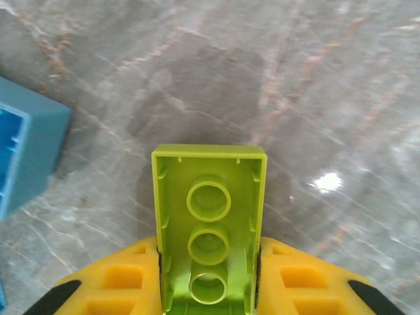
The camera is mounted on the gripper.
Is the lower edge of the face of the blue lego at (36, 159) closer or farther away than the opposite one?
Farther away
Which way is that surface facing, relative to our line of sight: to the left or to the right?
Right
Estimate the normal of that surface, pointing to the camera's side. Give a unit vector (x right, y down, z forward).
(0.91, 0.40, 0.09)
